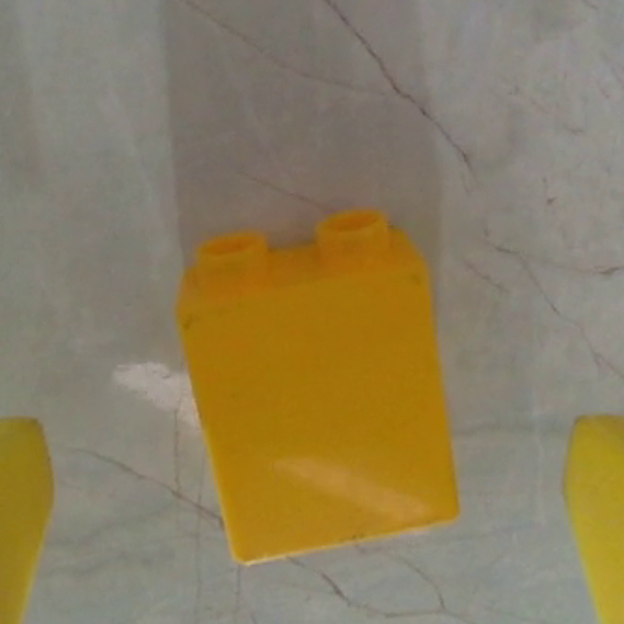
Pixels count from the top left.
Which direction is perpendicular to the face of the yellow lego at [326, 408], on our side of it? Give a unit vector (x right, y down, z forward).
x=0.09, y=0.39, z=-0.92
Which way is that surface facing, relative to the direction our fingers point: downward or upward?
Upward
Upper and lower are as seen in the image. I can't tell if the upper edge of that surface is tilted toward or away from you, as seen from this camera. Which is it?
Toward me
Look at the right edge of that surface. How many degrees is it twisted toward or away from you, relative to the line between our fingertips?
Away from me by 4°
